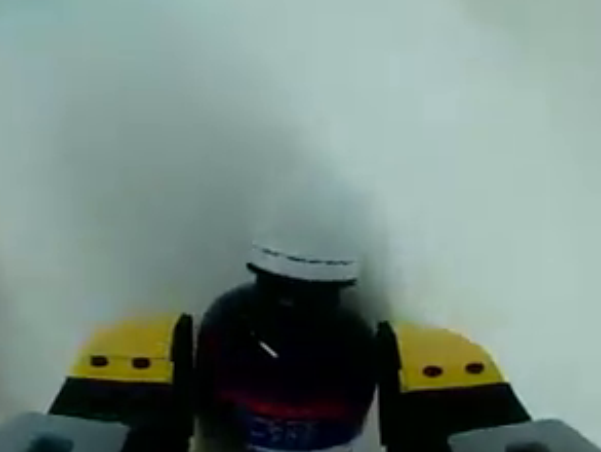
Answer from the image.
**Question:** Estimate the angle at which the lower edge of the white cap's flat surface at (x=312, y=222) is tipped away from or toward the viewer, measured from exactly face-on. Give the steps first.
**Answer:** Normal (right, down, forward): x=-0.14, y=0.09, z=-0.99
Result: 5 degrees away

